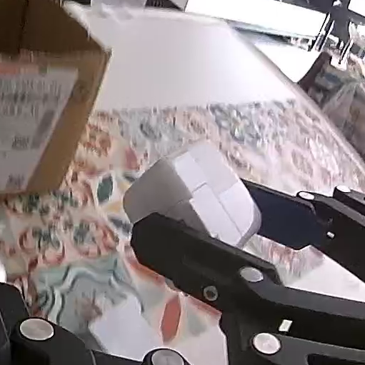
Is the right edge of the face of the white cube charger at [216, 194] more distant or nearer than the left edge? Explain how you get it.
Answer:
Normal (right, down, forward): x=0.66, y=-0.49, z=-0.57
Result: more distant
